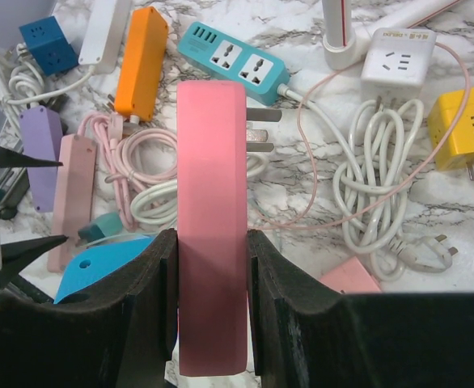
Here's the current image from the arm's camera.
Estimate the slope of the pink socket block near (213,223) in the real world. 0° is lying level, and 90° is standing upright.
7°
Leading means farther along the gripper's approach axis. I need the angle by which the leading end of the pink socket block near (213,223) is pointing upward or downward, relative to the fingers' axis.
up by 37°
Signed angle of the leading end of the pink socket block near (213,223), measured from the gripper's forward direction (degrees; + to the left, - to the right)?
-1
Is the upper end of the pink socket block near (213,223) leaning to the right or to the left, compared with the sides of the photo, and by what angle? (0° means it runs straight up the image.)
right by 1°
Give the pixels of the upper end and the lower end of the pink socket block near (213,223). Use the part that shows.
(214,81) and (211,375)
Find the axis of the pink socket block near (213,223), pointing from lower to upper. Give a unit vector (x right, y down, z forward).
x=0.01, y=-1.00, z=0.06
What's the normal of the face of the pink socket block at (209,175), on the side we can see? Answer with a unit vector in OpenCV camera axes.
x=0.05, y=-0.09, z=-0.99
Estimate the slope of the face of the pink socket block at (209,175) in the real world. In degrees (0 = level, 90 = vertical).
23°
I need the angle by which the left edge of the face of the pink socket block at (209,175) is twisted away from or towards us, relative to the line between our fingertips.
towards by 2°
